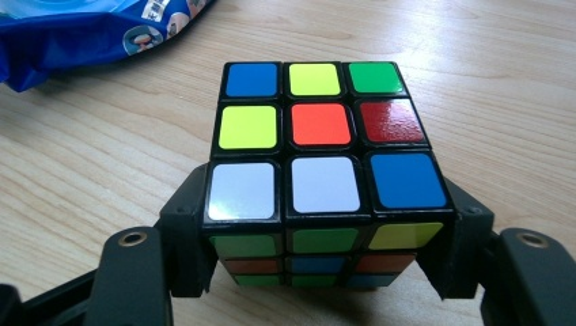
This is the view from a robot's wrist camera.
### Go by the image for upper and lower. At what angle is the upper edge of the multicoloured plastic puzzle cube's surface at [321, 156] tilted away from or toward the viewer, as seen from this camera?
35° away from the viewer

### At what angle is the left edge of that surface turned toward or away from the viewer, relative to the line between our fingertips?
1° away from the viewer

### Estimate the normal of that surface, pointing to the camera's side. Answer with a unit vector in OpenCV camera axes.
x=-0.01, y=-0.55, z=-0.83

